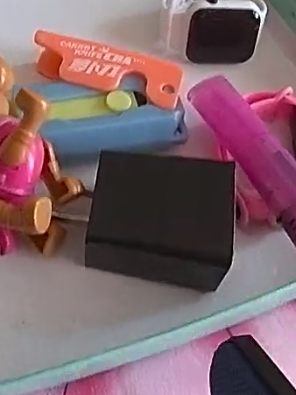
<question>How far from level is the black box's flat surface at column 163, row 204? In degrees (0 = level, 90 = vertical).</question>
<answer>6 deg.</answer>
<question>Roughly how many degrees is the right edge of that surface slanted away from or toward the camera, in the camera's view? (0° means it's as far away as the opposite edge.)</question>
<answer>6 deg away.</answer>
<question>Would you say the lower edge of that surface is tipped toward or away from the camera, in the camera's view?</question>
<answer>Toward.</answer>
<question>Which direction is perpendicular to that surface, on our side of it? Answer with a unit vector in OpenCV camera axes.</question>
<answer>[0.07, -0.47, -0.88]</answer>
